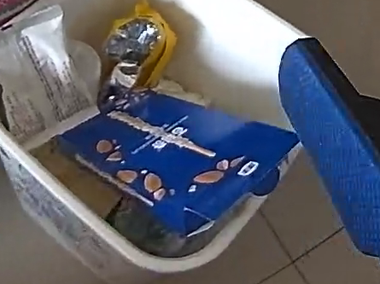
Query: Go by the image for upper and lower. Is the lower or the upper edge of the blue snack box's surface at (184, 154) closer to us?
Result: lower
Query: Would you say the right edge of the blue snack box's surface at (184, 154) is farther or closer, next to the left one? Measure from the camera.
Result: closer
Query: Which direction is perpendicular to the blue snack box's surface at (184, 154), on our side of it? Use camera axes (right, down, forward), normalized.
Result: [-0.24, -0.78, -0.58]
